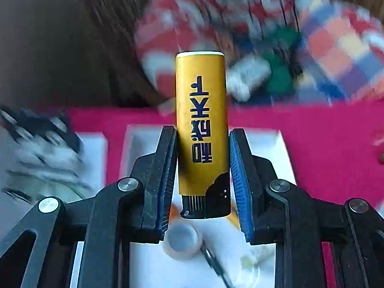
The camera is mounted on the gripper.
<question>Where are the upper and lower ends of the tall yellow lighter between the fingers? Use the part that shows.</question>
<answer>(x=197, y=51) and (x=205, y=218)</answer>
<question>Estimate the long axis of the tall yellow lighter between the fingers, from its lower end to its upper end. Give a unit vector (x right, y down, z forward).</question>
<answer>x=-0.05, y=-1.00, z=-0.07</answer>
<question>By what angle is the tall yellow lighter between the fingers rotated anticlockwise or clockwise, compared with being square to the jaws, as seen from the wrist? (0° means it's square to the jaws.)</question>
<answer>Anticlockwise by 3°</answer>
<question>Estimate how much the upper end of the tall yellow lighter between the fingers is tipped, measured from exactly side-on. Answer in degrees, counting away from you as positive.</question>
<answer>-3</answer>
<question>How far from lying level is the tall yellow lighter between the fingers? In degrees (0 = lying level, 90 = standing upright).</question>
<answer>35°</answer>
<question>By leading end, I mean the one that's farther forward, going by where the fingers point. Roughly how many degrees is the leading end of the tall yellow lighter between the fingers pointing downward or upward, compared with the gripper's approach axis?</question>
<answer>Upward by 64°</answer>
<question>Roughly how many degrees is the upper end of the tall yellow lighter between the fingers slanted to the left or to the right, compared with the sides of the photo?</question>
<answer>To the left by 3°</answer>
